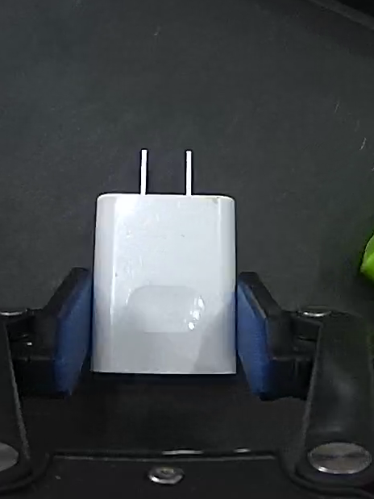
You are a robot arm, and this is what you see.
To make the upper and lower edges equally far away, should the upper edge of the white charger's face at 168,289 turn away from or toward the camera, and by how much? turn it toward the camera by 8 degrees
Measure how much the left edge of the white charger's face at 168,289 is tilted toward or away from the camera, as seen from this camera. toward the camera by 3 degrees
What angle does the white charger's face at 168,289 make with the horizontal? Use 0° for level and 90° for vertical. 1 degree
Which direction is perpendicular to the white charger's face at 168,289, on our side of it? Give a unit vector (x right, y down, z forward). x=0.07, y=-0.20, z=-0.98
